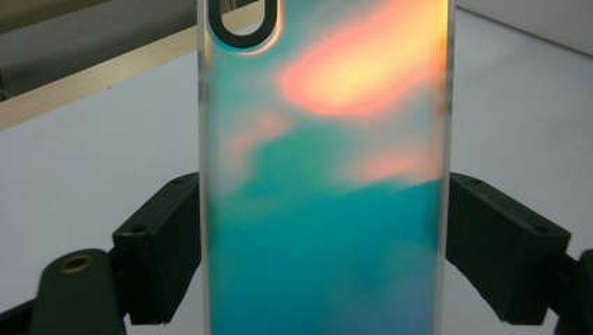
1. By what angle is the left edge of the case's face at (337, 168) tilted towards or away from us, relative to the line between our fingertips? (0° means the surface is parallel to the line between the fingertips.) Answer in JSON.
{"direction": "towards", "degrees": 1}
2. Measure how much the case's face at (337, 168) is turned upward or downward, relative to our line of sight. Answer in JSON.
{"direction": "down", "degrees": 7}
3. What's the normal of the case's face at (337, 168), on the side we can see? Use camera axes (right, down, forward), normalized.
[0.01, 0.13, -0.99]
